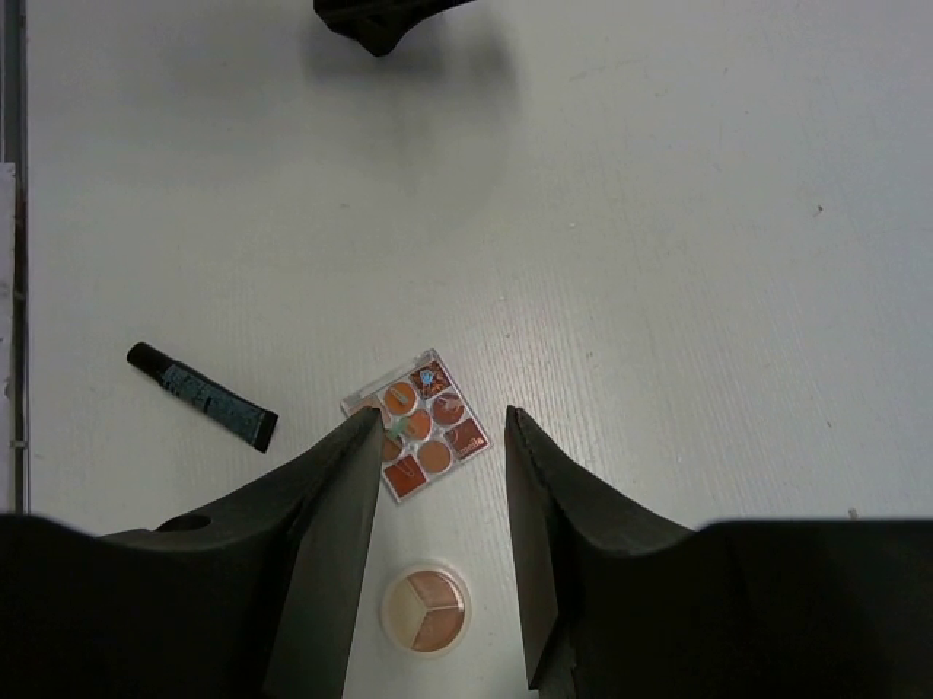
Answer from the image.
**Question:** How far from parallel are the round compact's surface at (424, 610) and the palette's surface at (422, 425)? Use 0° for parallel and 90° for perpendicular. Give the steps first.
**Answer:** Normal (right, down, forward): x=0.02, y=-0.27, z=-0.96
Other normal: x=0.03, y=-0.28, z=-0.96
Result: 1 degree

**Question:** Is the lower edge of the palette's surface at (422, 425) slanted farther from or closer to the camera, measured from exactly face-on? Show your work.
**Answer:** Normal (right, down, forward): x=0.03, y=-0.28, z=-0.96
Result: closer

